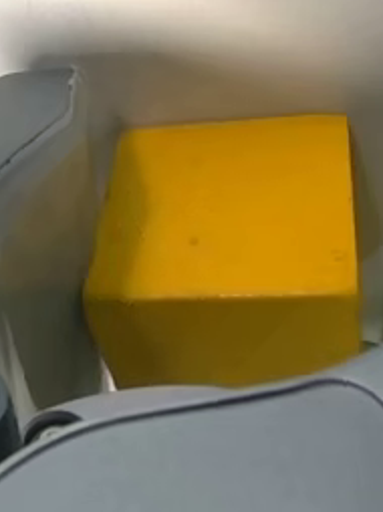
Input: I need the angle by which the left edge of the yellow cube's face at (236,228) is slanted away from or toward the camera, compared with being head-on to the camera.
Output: 9 degrees away from the camera.
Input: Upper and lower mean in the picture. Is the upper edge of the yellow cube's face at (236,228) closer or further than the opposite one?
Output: Further.
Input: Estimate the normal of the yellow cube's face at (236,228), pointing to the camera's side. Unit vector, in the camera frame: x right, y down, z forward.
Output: x=-0.15, y=-0.63, z=-0.77
